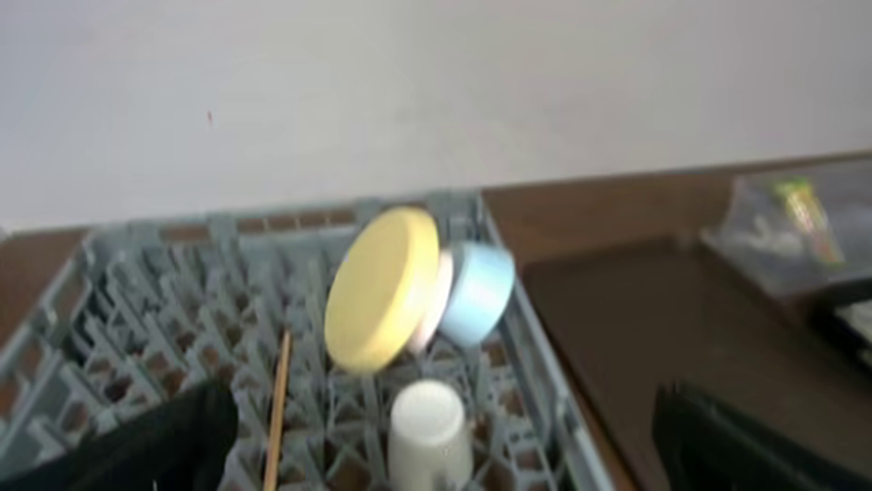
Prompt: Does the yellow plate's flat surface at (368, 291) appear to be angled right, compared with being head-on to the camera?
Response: no

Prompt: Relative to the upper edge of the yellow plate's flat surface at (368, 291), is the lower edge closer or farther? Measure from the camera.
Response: closer

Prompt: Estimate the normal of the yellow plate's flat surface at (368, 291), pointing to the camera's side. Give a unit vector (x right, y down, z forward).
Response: x=-0.76, y=-0.41, z=-0.51

